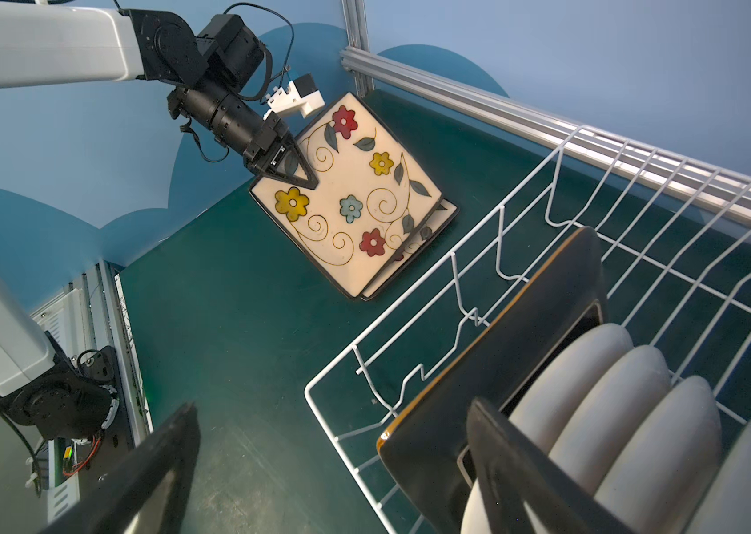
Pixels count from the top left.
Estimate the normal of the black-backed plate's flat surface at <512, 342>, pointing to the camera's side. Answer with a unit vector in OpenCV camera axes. [0.38, 0.03, -0.92]
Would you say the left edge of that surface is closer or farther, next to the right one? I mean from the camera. Closer.
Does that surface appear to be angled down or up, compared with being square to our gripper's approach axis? Up.
